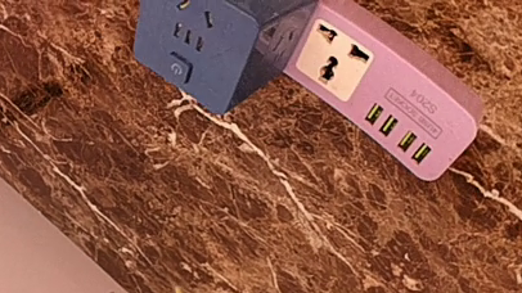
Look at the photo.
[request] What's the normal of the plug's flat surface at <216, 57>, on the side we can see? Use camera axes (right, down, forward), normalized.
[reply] (-0.50, 0.49, -0.71)
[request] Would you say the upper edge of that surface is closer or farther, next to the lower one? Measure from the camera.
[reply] Closer
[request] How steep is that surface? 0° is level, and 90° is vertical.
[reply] 4 degrees
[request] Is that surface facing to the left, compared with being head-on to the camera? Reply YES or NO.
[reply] YES
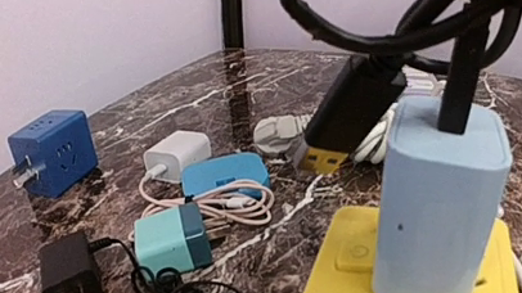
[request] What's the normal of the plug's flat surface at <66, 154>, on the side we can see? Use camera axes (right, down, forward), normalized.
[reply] (0.86, 0.13, -0.50)
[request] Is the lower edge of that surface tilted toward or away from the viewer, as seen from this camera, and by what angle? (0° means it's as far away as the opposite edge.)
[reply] Away from the viewer by 6 degrees
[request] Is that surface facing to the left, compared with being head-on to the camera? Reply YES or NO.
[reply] NO
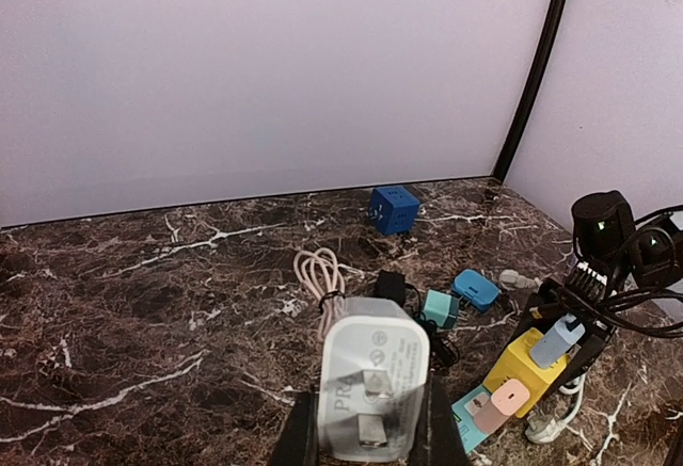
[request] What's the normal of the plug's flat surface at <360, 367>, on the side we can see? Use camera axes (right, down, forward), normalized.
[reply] (-0.07, -0.18, -0.98)
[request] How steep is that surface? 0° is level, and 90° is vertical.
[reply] 47 degrees
